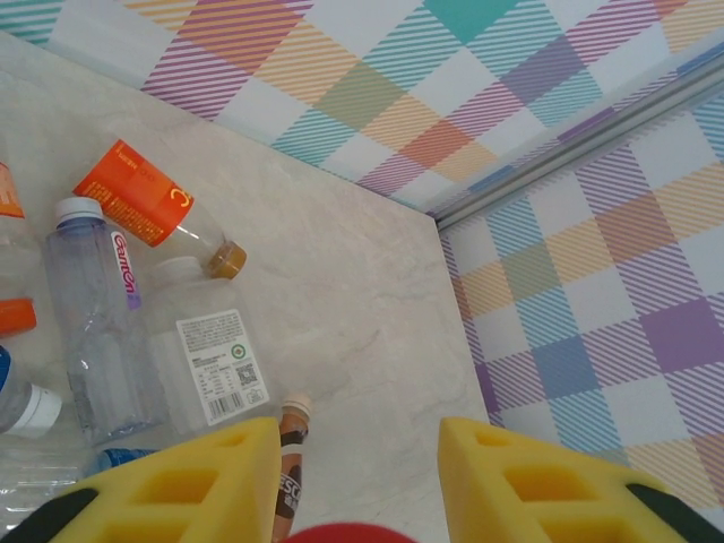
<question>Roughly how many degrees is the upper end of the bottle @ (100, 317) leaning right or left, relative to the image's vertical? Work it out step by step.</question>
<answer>Ends: upper (76, 197); lower (124, 436)
Result: Left by 11°.</answer>
